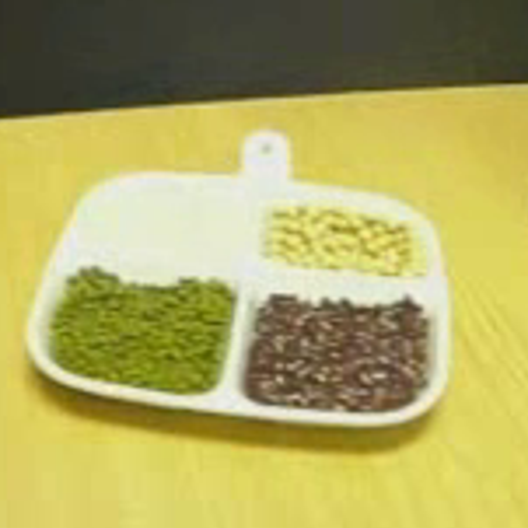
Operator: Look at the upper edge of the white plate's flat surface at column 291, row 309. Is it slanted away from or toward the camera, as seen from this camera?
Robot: away
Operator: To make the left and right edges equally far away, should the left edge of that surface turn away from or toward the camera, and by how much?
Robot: turn it 6 deg away from the camera
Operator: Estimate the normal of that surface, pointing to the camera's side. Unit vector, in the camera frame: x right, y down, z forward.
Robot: x=0.05, y=-0.79, z=-0.61
